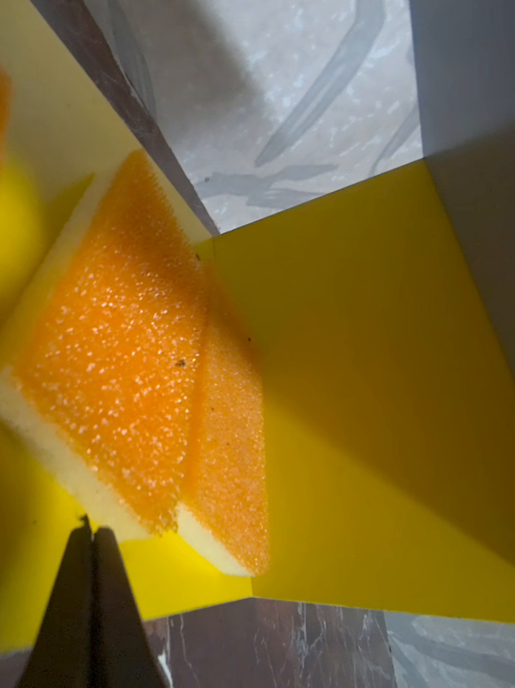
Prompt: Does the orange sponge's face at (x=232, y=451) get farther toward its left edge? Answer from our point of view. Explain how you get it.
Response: Normal (right, down, forward): (0.94, -0.22, -0.26)
Result: Nope.

